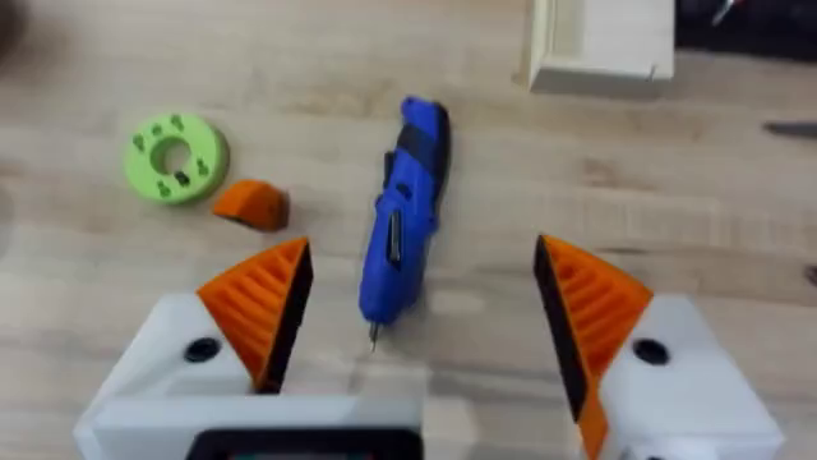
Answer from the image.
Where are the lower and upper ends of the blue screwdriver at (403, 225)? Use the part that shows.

(374, 351) and (431, 101)

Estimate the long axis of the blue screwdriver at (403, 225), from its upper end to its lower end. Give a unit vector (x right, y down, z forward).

x=-0.22, y=0.96, z=-0.19

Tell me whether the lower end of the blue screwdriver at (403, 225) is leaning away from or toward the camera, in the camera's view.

toward

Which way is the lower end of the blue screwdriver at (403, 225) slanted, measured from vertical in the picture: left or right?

left

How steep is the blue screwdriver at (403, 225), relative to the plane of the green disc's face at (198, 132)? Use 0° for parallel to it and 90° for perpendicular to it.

2°

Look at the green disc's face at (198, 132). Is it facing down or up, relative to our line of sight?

up

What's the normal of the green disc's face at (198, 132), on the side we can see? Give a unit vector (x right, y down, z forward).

x=-0.03, y=-0.16, z=-0.99

